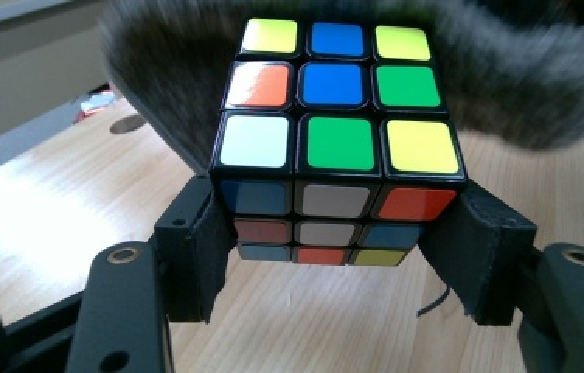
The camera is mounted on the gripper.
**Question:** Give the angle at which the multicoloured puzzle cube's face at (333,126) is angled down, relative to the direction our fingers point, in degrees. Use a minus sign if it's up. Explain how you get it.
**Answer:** Normal (right, down, forward): x=0.00, y=-0.39, z=-0.92
Fingers: x=0.00, y=-0.32, z=0.95
Result: -42

